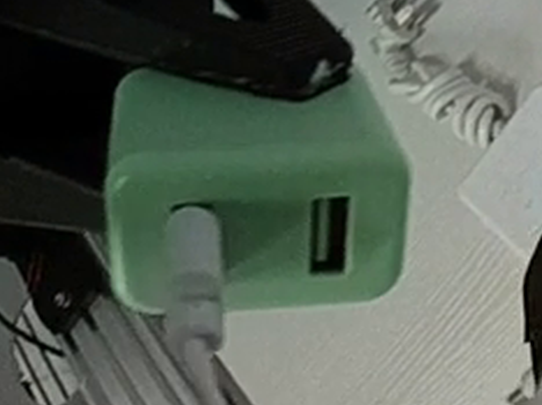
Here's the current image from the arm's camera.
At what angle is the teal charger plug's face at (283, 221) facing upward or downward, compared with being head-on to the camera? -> down by 30 deg
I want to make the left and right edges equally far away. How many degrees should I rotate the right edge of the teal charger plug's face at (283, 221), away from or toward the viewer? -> turn it toward the viewer by 7 deg
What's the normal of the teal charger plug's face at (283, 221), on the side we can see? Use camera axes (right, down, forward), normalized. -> x=0.10, y=0.48, z=-0.87
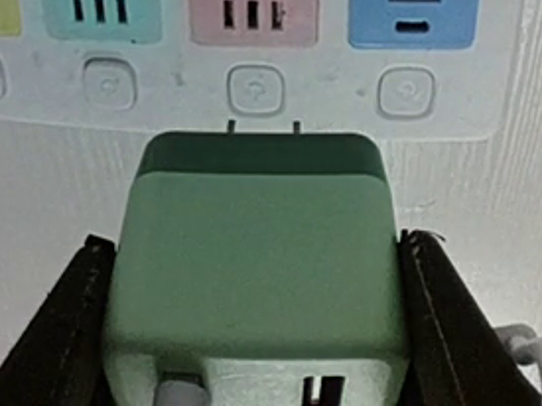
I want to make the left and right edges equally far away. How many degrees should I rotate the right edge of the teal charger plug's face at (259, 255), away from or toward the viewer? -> turn it toward the viewer by 2 deg
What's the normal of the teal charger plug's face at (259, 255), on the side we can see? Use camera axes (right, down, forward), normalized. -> x=0.05, y=-0.64, z=-0.76
